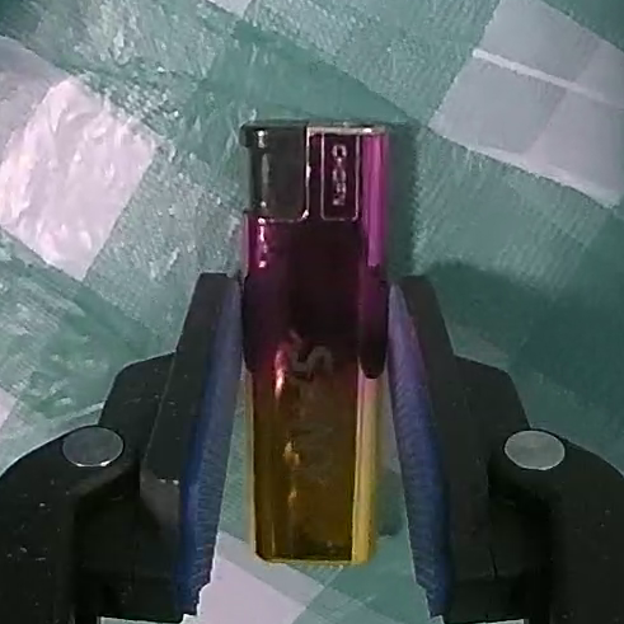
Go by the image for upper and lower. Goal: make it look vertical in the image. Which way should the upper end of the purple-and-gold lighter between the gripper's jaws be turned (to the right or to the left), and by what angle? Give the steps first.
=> Ends: upper 313,122; lower 311,564
Result: 0°
